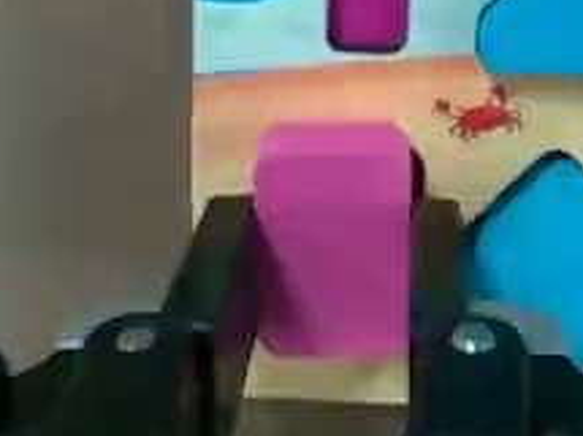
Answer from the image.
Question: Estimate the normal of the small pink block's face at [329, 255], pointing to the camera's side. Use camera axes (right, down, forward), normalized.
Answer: x=-0.05, y=0.39, z=-0.92

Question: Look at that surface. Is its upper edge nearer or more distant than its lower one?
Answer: nearer

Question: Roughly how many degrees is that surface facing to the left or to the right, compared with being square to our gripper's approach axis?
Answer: 3 degrees right

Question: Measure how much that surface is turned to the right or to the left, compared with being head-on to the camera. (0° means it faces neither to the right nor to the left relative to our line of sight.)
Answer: 1 degree left

